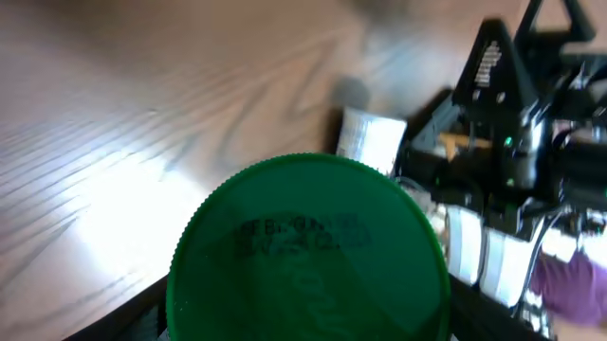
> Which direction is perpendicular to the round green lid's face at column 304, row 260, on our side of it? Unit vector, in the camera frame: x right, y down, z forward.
[0.02, -0.15, -0.99]
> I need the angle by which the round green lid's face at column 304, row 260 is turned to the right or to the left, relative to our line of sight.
1 degree right.
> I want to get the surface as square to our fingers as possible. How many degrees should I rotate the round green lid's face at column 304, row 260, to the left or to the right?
Turn it 1 degree left.
